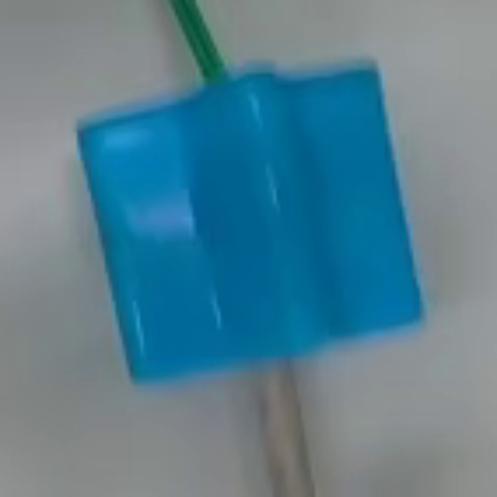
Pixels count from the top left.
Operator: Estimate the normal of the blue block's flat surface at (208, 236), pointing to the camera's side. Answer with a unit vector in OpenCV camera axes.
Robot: x=0.00, y=-0.02, z=-1.00
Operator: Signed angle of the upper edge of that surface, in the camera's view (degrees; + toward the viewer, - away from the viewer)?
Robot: -2
